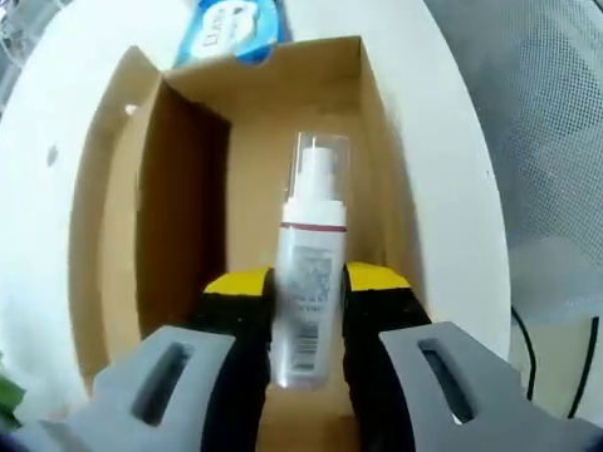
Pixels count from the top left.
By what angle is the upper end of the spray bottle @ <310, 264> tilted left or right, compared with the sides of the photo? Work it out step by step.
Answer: Ends: upper <321, 134>; lower <297, 389>
Result: 5° right
